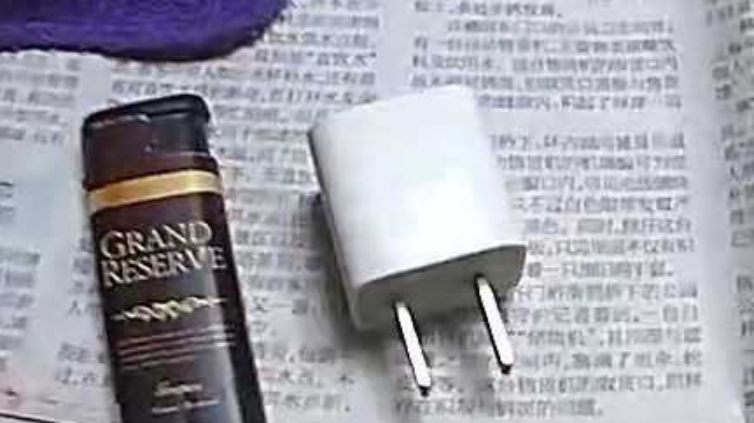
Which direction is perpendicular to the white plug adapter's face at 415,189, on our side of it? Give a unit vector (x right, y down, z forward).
(-0.06, -0.34, -0.94)
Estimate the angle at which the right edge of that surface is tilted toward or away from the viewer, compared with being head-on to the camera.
1 deg toward
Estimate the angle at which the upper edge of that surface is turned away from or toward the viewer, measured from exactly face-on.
21 deg away
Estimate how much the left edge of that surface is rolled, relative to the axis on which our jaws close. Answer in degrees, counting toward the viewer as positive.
-2
